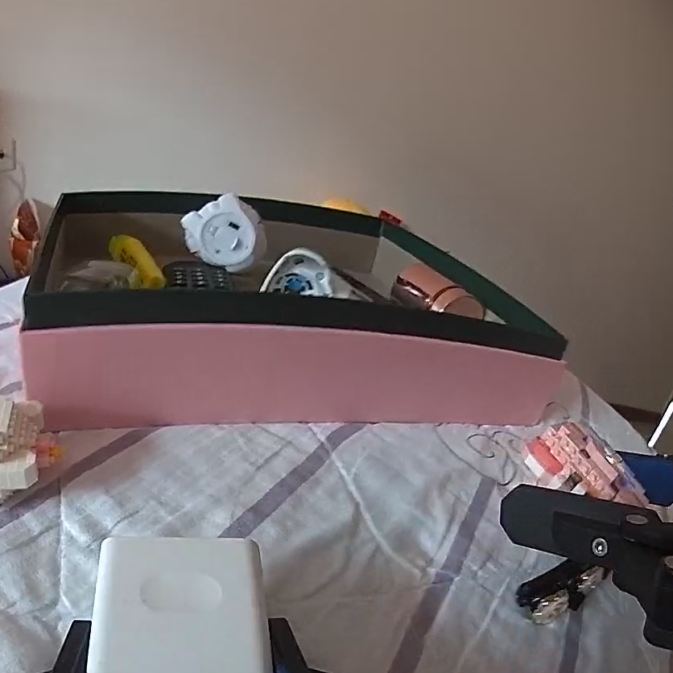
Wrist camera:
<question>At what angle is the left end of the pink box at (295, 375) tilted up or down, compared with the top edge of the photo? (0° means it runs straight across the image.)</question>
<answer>up by 2°</answer>
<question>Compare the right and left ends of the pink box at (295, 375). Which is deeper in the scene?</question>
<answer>the right end</answer>
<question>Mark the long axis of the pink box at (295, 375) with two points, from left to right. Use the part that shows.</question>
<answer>(21, 380) and (564, 399)</answer>
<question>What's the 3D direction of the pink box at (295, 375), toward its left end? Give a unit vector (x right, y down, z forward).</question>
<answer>x=-0.88, y=-0.05, z=-0.46</answer>
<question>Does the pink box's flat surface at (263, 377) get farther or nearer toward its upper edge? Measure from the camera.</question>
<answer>nearer</answer>
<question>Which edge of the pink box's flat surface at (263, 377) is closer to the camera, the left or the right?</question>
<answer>the left edge</answer>
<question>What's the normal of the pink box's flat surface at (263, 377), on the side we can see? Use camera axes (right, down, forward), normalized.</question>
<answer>x=0.40, y=0.43, z=-0.81</answer>
